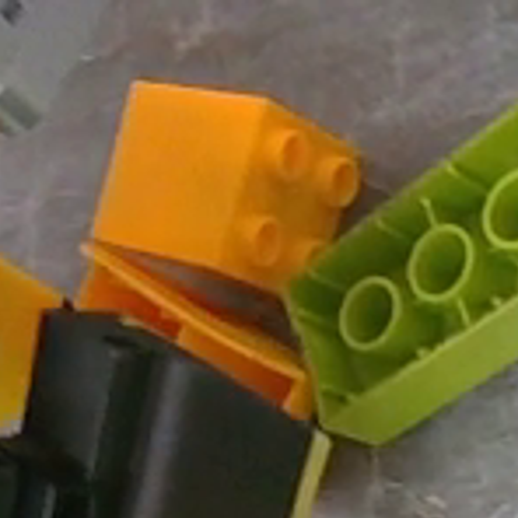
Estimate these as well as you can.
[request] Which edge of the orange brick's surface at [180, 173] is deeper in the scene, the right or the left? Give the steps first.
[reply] Normal (right, down, forward): x=-0.62, y=-0.29, z=-0.73
Result: the left edge
